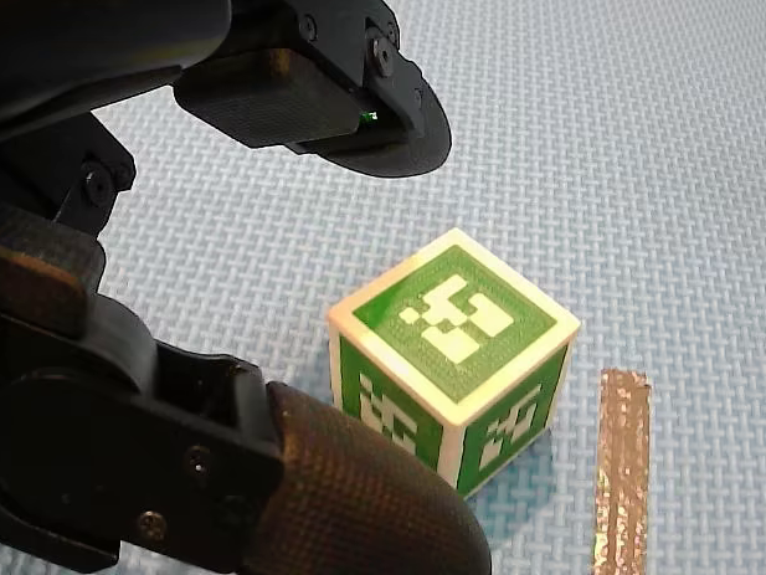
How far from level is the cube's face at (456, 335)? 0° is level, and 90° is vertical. 1 degree
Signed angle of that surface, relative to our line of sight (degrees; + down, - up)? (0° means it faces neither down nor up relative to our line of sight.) -39
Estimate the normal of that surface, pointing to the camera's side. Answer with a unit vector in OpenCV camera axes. x=0.00, y=-0.68, z=-0.74
